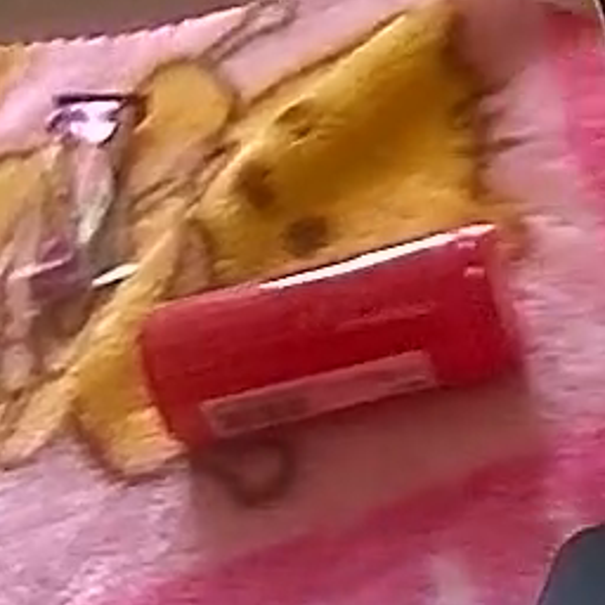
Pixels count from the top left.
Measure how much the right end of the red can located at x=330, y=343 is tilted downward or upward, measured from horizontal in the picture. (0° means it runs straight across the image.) Up by 15 deg.
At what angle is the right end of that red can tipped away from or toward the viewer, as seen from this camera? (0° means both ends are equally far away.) Toward by 14 deg.
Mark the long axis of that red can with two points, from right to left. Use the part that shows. x=514, y=294 and x=148, y=390
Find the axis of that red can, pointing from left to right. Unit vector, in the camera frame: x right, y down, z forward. x=0.93, y=-0.26, z=-0.25
